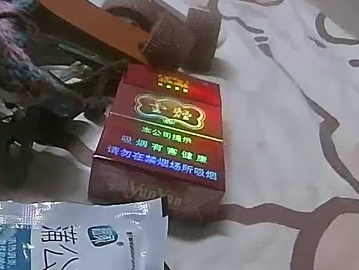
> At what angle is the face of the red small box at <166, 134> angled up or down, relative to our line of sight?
52° up.
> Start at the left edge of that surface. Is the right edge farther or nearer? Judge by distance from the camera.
Farther.
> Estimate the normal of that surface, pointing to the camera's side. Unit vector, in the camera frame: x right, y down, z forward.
x=0.26, y=-0.77, z=-0.58
